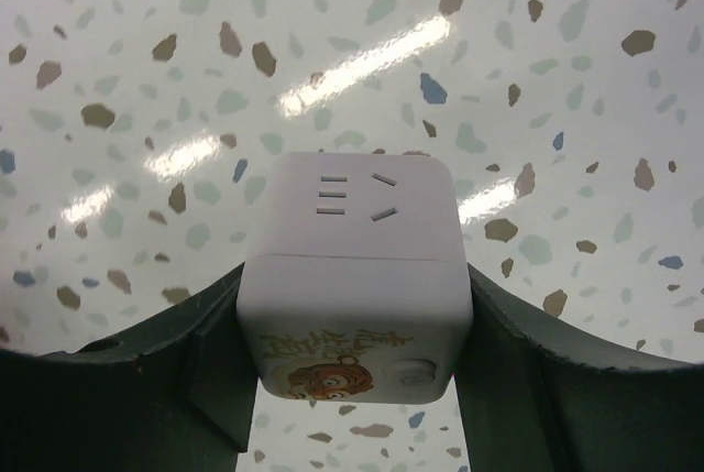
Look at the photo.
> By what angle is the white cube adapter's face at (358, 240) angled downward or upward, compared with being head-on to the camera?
37 deg up
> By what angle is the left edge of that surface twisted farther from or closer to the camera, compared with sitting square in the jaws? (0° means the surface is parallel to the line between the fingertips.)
2 deg closer
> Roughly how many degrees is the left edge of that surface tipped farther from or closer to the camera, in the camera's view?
3 deg closer
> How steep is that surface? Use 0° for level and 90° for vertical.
54 deg
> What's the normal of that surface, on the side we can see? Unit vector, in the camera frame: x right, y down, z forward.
[0.02, -0.61, -0.79]
